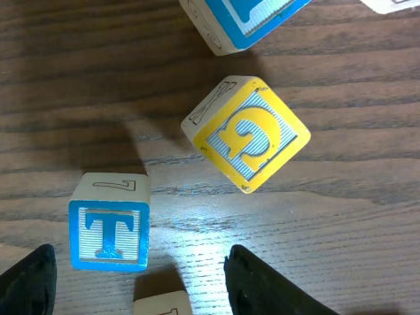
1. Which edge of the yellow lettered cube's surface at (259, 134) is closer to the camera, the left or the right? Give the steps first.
Normal (right, down, forward): (0.22, 0.28, -0.93)
Result: Left
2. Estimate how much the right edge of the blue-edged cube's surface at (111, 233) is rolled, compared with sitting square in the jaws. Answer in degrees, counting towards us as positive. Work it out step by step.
Normal (right, down, forward): (0.23, 0.29, -0.93)
Line between the fingertips: (0.97, 0.01, 0.24)
Result: 0
